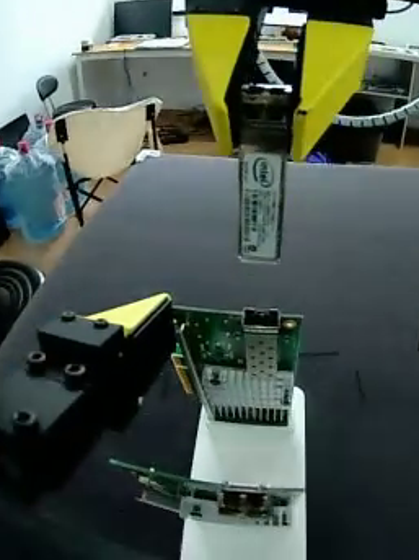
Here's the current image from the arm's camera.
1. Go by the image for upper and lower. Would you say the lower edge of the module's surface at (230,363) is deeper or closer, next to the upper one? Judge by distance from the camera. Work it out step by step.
Normal (right, down, forward): [-0.20, 0.67, -0.72]
Result: Deeper
